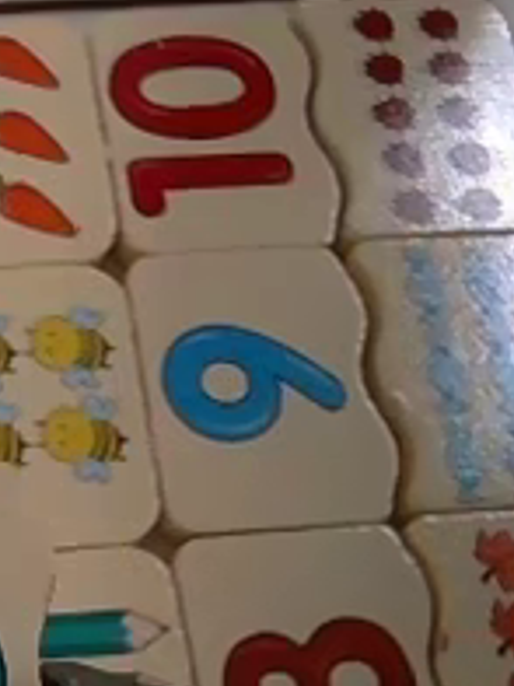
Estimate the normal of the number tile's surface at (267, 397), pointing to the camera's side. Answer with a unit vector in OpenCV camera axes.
x=0.31, y=-0.44, z=-0.84
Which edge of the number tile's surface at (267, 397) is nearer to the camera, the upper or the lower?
the lower edge
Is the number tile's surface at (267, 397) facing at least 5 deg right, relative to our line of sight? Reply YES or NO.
YES
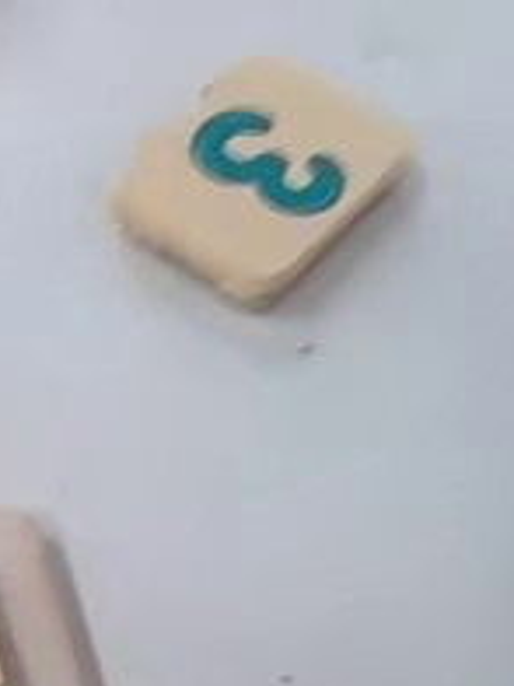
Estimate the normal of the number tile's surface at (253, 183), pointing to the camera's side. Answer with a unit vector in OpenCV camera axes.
x=0.15, y=-0.70, z=-0.70
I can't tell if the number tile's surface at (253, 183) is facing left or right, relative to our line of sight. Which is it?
right
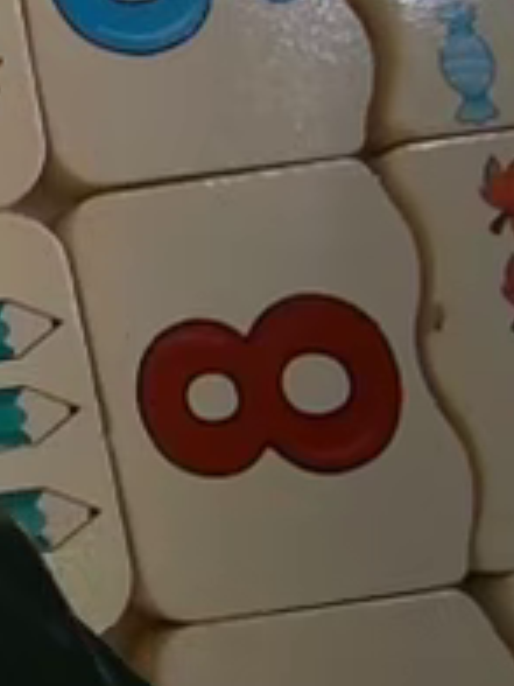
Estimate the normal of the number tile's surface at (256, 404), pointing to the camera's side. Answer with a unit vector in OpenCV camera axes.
x=0.45, y=-0.15, z=-0.88
